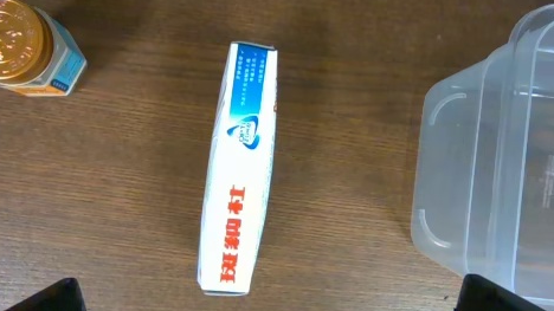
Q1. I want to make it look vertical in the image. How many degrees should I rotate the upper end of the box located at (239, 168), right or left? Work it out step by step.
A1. Ends: upper (256, 44); lower (222, 295)
Result: turn it left by 8 degrees

